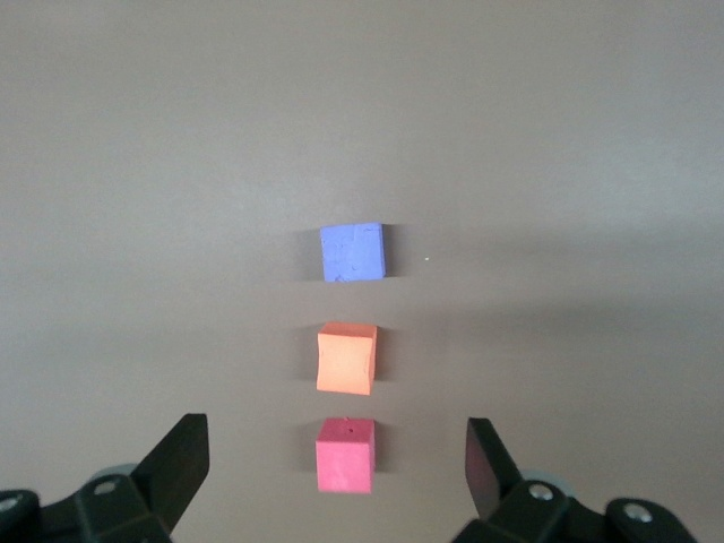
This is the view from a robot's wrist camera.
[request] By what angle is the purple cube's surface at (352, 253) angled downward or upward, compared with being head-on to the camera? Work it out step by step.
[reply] Normal (right, down, forward): [-0.07, 0.17, -0.98]
Result: Downward by 8°.
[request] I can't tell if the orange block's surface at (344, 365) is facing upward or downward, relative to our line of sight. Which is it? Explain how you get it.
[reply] Normal (right, down, forward): [-0.10, 0.09, -0.99]
Result: Downward.
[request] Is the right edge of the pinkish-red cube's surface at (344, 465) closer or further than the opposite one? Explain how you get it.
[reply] Normal (right, down, forward): [-0.13, 0.11, -0.98]
Result: Closer.
